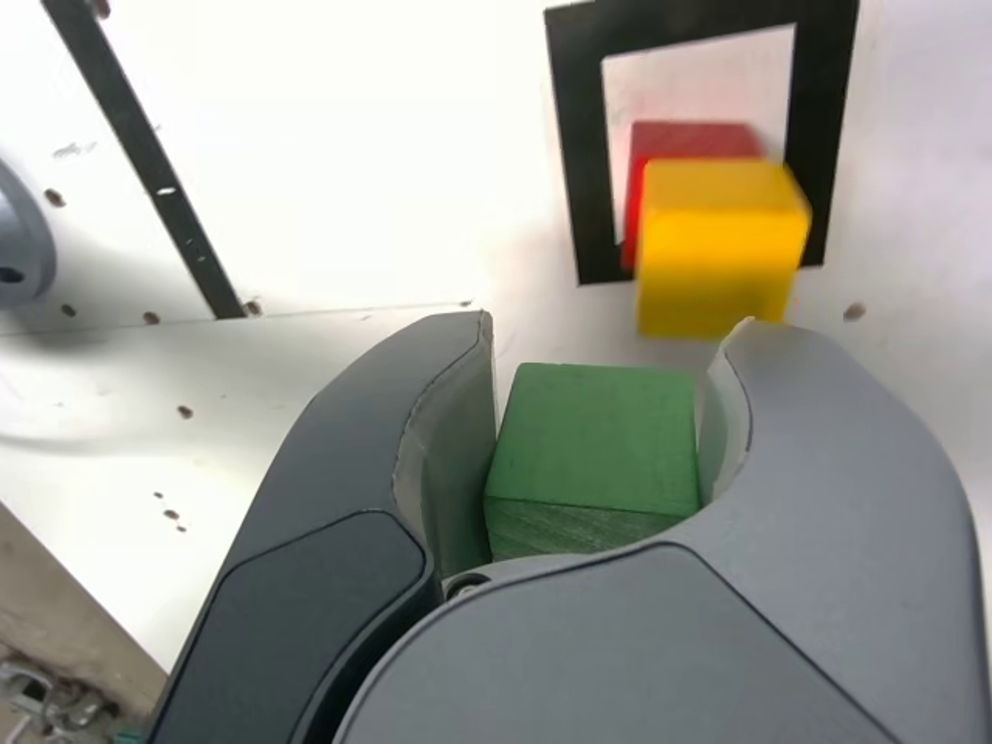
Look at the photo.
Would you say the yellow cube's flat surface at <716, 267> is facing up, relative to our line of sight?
No

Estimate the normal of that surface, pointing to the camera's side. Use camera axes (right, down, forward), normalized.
(-0.20, 0.57, -0.80)

